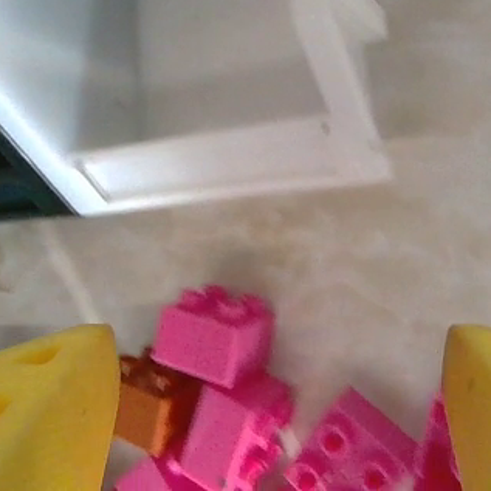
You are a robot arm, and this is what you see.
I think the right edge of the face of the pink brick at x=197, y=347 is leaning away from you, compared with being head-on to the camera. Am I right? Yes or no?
no

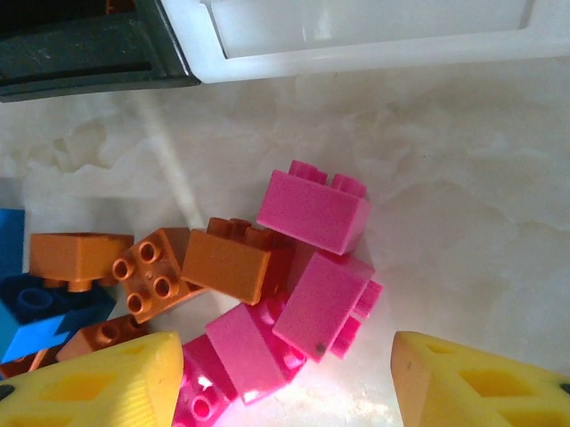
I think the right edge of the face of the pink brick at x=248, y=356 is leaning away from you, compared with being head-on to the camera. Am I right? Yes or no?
no

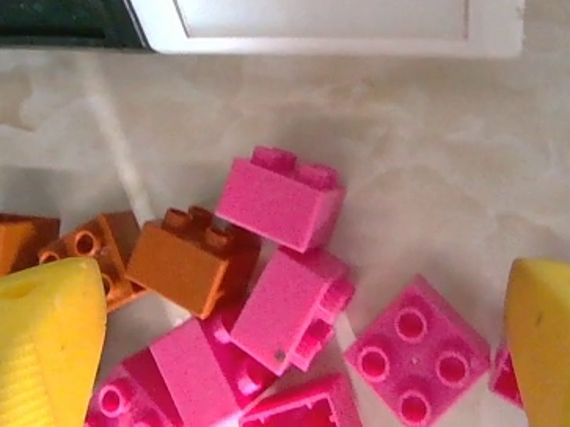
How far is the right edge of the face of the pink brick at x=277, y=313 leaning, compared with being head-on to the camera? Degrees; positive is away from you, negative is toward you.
-18

